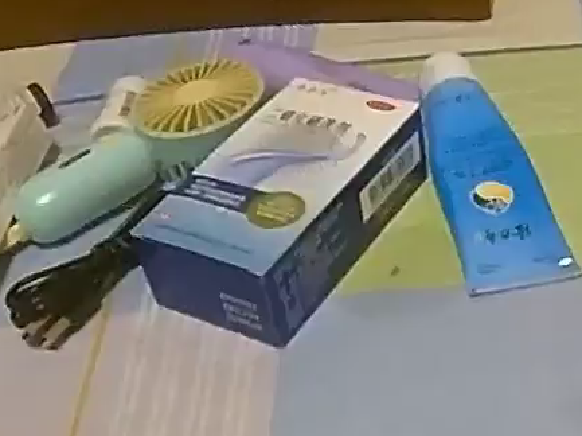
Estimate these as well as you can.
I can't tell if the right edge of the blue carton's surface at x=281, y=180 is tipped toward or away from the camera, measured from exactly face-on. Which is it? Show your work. Normal (right, down, forward): x=-0.15, y=-0.77, z=-0.62
Result: toward
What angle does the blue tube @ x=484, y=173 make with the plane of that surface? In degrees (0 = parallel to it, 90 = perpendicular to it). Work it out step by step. Ends: upper x=438, y=54; lower x=528, y=294
Axis, lower to upper (right, down, forward): x=-0.17, y=-0.76, z=0.62
Other normal: x=-0.15, y=-0.77, z=-0.62
Result: 13 deg
